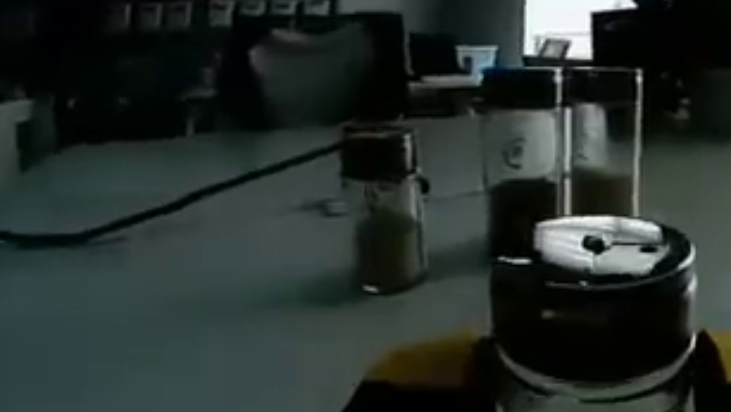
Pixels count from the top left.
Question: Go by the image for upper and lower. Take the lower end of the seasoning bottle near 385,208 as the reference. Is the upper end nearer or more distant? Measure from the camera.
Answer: Nearer

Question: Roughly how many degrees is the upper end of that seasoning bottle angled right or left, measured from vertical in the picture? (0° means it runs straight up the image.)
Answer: Left by 5°

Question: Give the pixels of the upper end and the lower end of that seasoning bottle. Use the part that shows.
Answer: 380,124 and 395,291

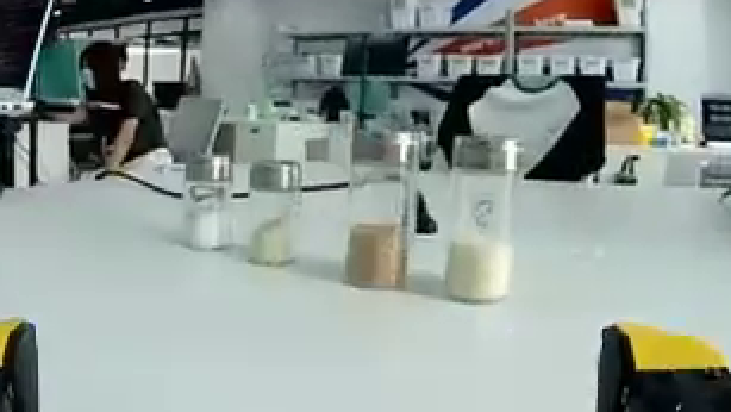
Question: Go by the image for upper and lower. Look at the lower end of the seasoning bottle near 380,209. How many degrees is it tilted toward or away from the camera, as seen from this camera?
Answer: Away by 9°

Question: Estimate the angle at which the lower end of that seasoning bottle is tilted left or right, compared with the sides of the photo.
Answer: Left by 6°

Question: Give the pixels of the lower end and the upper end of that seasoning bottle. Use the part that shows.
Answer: 371,288 and 388,130

